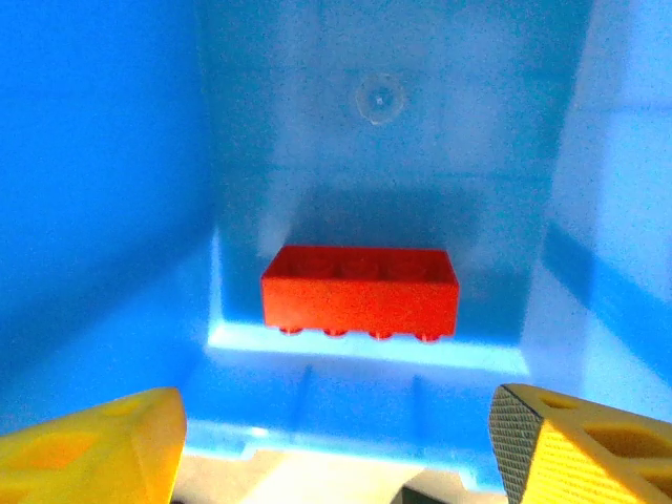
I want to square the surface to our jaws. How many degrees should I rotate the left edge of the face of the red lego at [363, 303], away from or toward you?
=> Turn it toward me by 7 deg
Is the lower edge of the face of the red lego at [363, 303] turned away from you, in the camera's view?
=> Yes
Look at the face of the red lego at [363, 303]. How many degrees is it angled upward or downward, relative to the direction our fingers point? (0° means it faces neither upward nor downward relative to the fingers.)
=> Upward by 6 deg
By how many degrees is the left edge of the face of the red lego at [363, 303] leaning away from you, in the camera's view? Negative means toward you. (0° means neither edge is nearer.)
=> 4
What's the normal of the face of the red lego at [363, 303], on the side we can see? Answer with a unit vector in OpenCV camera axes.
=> (-0.13, 0.34, -0.93)
